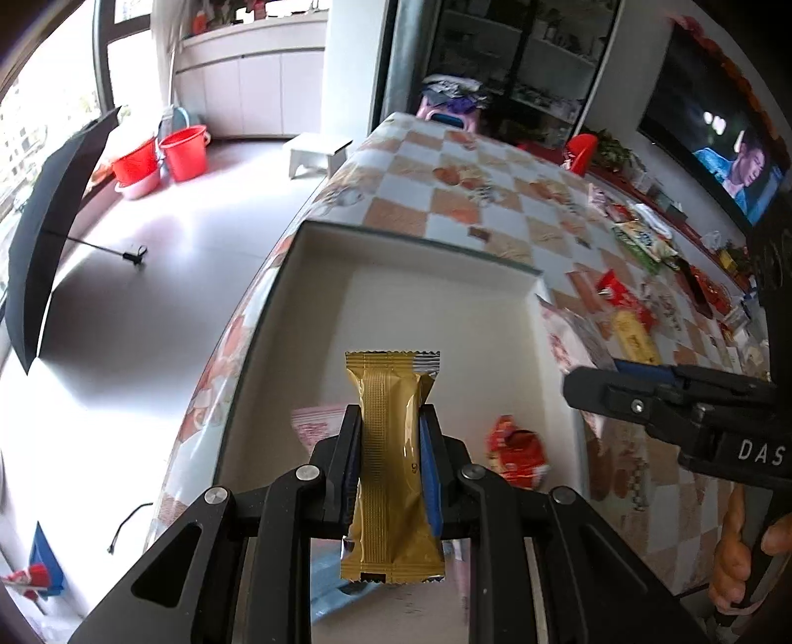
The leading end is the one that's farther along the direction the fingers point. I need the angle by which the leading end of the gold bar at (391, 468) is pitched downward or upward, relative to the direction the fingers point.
Up by 37°.
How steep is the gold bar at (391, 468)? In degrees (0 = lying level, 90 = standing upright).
5°.
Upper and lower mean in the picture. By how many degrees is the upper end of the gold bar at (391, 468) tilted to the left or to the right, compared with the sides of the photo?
0°.
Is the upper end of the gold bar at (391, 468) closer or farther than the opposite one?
Farther.
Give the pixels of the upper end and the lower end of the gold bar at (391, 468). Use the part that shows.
(391, 350) and (392, 584)
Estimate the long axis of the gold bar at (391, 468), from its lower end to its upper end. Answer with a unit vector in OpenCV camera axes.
[-0.02, -0.76, 0.65]
